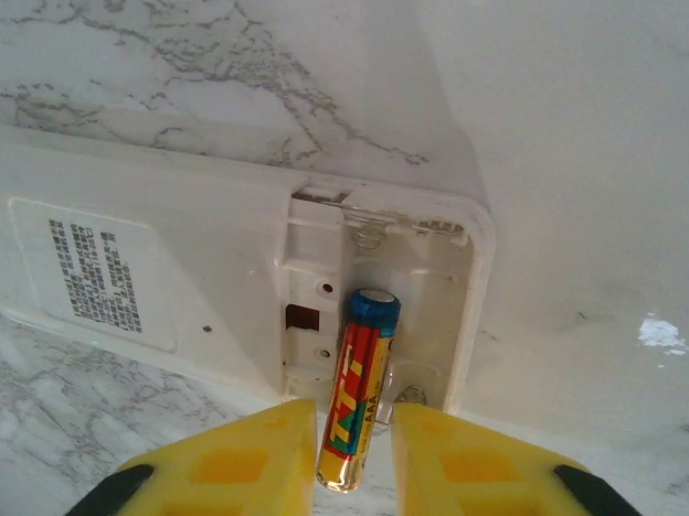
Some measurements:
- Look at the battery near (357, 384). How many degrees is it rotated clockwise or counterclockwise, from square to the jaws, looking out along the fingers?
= 9° clockwise.
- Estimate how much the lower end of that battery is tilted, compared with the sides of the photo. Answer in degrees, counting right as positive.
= -11
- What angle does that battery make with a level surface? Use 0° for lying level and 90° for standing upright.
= 11°.
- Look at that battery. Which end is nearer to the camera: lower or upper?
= Upper.
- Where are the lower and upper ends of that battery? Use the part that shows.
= (337, 491) and (374, 288)
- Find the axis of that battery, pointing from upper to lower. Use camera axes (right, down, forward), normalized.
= [-0.15, 0.95, 0.28]
